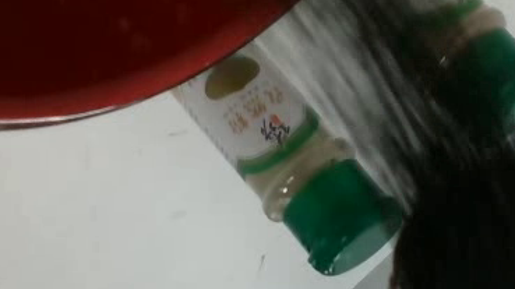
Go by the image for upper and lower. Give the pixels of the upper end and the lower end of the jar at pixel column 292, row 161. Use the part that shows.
column 208, row 62 and column 371, row 255
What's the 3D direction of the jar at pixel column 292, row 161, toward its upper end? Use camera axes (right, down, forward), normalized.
(-0.59, -0.71, 0.39)
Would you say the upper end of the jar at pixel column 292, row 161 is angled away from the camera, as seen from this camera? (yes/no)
Yes.
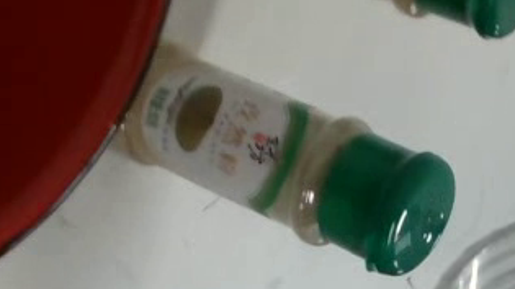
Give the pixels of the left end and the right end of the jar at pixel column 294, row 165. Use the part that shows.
column 134, row 95 and column 443, row 230
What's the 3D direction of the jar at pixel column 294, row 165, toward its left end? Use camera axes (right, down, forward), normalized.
(-0.78, -0.32, 0.54)
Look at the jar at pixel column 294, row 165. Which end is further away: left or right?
Left.
